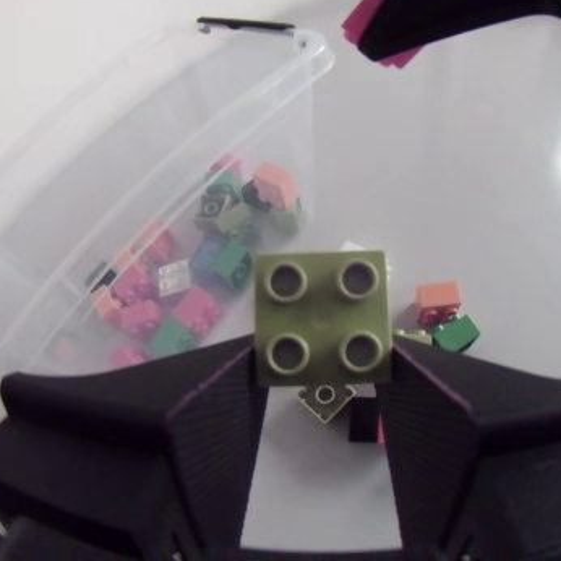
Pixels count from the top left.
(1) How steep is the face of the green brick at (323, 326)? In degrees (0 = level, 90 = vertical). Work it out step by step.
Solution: Normal (right, down, forward): (-0.08, -0.07, -0.99)
Up: (-0.21, -0.46, -0.86)
Result: 25°
